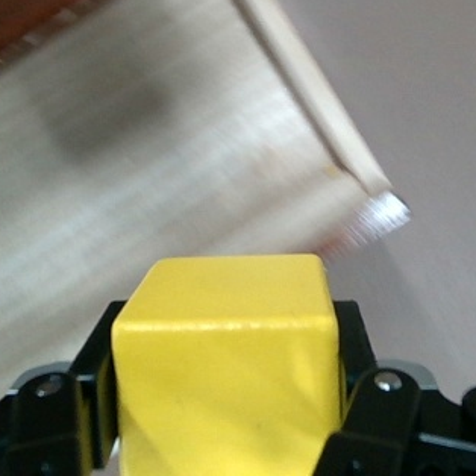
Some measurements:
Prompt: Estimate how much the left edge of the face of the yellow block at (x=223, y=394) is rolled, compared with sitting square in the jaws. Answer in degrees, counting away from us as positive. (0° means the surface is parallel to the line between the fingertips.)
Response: 4

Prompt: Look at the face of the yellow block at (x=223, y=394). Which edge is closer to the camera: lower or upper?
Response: the upper edge

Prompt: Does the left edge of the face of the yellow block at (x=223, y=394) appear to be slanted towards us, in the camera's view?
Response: no

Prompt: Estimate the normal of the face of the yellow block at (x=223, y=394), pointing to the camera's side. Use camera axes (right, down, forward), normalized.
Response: (-0.12, 0.27, -0.96)

